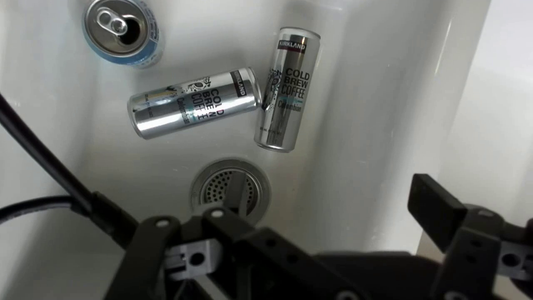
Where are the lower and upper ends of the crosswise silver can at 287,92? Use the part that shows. 272,150 and 302,28
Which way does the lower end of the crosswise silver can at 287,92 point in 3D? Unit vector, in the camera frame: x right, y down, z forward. (-0.23, 0.95, 0.21)
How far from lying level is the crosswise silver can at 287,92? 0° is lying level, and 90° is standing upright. 4 degrees
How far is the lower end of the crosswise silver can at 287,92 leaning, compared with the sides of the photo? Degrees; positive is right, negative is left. -14
